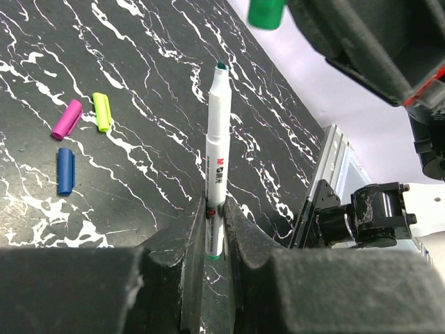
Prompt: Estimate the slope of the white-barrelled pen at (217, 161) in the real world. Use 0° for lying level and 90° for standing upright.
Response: 47 degrees.

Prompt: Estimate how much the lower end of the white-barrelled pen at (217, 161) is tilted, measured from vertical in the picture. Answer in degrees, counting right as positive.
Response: -3

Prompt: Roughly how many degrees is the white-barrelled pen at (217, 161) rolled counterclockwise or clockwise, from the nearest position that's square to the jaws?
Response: 2 degrees clockwise.

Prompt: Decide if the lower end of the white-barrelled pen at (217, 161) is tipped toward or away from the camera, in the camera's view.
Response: Away from the camera.

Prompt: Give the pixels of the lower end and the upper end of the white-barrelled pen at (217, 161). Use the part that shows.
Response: (212, 259) and (222, 61)

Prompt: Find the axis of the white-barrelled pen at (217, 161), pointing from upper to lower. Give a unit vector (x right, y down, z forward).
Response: [-0.05, 0.75, 0.66]

